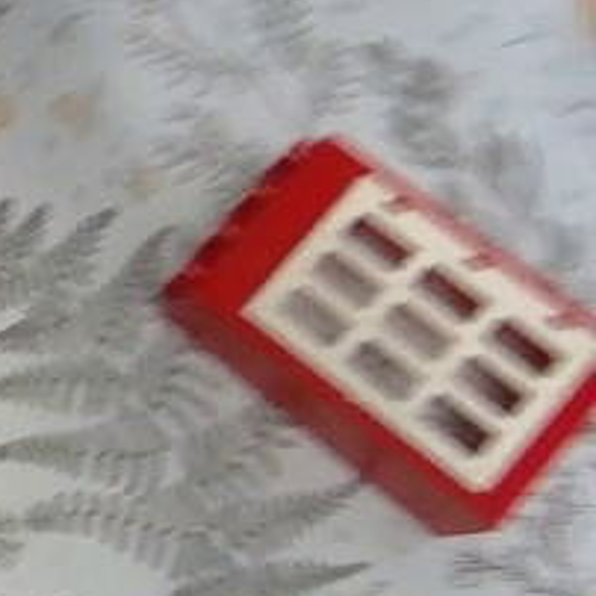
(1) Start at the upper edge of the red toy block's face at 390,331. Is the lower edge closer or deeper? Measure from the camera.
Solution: closer
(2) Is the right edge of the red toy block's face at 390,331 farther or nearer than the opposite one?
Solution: farther
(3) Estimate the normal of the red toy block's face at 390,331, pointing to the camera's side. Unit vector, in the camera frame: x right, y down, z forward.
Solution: x=0.33, y=-0.25, z=-0.91
